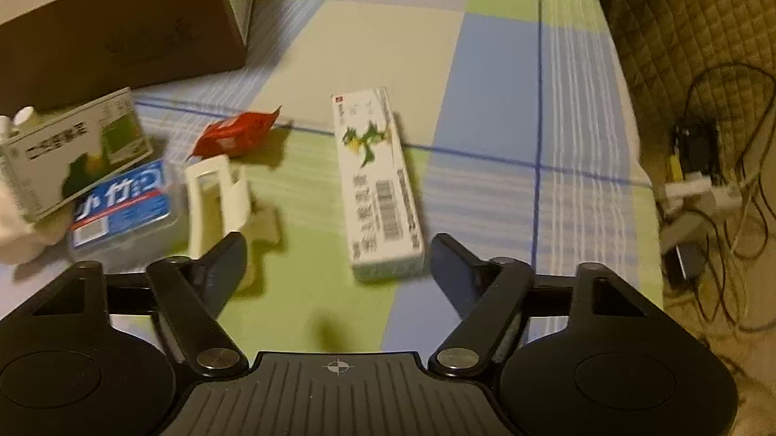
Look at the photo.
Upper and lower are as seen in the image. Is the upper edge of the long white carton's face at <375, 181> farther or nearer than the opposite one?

Farther

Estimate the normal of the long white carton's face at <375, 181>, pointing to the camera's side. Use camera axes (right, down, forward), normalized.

[-0.03, -0.48, -0.88]

